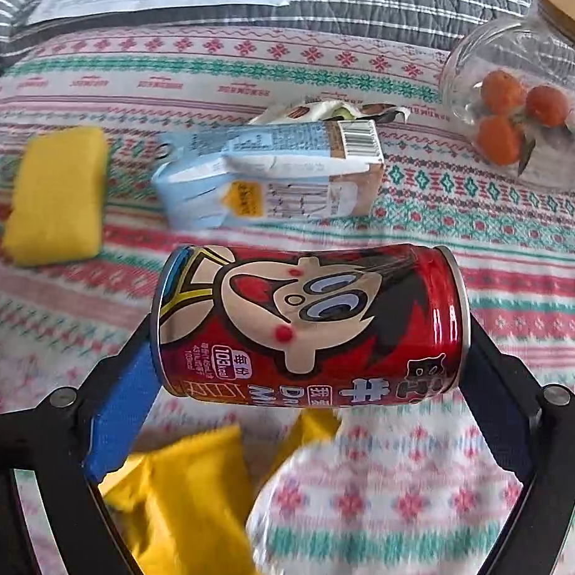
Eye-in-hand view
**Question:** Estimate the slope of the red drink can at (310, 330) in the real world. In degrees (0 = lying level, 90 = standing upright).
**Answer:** 5 degrees

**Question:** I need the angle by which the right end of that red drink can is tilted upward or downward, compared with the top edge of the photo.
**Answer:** Upward by 1 degree

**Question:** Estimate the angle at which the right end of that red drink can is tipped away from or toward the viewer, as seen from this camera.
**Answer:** Toward the viewer by 1 degree

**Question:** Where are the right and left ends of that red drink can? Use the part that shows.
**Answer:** (470, 320) and (150, 325)

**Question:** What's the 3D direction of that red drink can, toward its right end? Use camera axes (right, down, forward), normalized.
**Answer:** x=1.00, y=-0.01, z=-0.07

